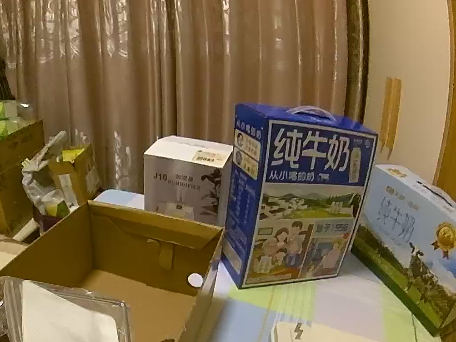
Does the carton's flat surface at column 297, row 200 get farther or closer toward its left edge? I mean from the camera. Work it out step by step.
Normal (right, down, forward): (0.39, 0.34, -0.86)
Result: Closer
